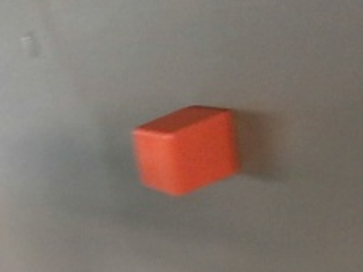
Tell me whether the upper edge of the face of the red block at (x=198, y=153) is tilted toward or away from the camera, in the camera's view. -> Toward
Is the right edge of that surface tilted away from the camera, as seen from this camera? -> Yes
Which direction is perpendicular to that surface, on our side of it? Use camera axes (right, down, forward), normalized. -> (0.45, 0.16, -0.88)
